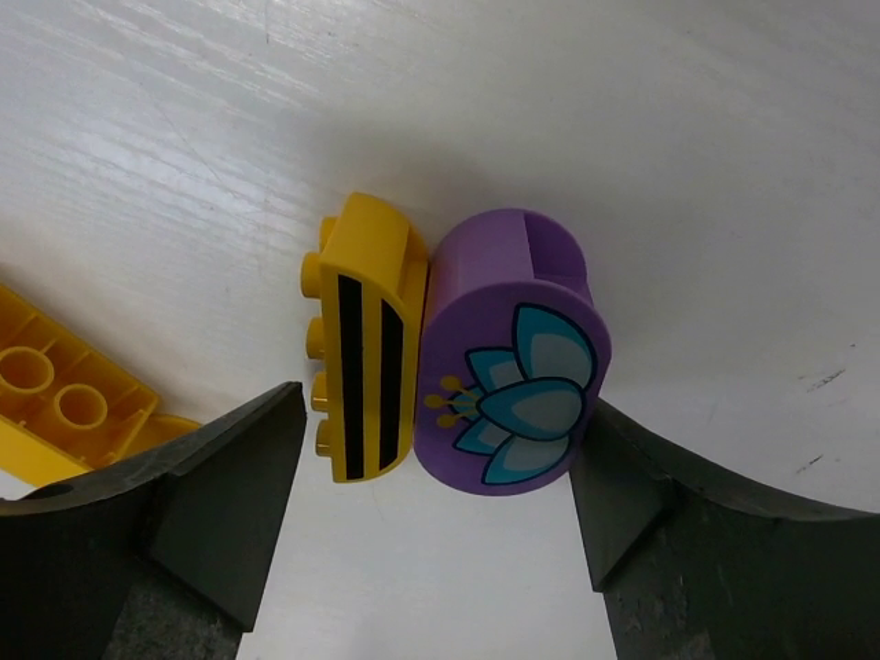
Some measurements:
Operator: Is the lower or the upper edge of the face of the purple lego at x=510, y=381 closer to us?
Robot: upper
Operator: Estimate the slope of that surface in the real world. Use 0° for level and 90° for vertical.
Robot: 2°
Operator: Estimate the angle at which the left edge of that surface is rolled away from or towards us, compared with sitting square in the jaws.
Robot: away by 2°
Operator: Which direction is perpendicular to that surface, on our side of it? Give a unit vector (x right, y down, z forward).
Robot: [-0.06, 0.58, -0.81]
